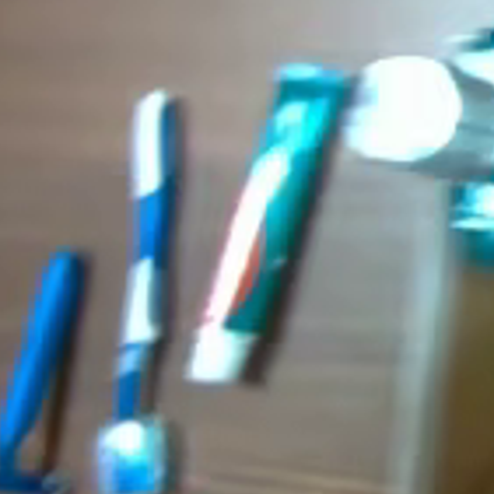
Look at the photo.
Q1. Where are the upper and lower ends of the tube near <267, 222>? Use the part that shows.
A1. <318, 67> and <215, 385>

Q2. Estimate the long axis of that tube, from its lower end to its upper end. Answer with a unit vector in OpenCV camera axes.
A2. (0.26, -0.97, -0.03)

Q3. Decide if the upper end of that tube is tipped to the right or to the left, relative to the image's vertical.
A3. right

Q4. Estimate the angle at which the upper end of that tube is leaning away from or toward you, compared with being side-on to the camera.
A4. 0°

